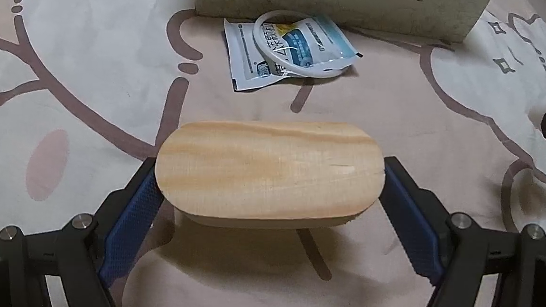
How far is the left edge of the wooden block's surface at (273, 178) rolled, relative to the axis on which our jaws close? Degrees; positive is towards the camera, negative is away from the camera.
-1
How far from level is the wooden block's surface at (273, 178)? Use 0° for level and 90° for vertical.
10°
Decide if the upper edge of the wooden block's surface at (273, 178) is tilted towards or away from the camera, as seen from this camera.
Away from the camera
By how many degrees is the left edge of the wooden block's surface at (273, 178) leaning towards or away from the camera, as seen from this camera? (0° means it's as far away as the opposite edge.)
0°
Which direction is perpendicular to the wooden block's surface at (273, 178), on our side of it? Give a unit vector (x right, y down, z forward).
(0.00, -0.38, -0.92)
